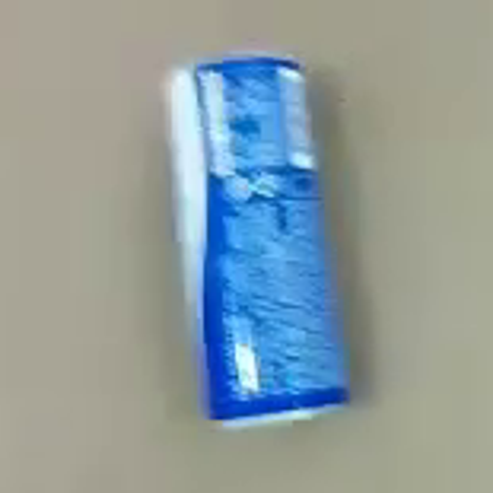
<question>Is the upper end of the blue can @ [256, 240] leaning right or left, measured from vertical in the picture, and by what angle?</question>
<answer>6 degrees left.</answer>
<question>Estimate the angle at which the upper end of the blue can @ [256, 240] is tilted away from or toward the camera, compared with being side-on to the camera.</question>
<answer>8 degrees away.</answer>
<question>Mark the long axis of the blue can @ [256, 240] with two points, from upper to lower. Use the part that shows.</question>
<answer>[238, 58] and [277, 421]</answer>
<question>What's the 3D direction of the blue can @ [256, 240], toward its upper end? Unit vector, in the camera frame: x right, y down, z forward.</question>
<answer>x=-0.11, y=-0.99, z=0.12</answer>
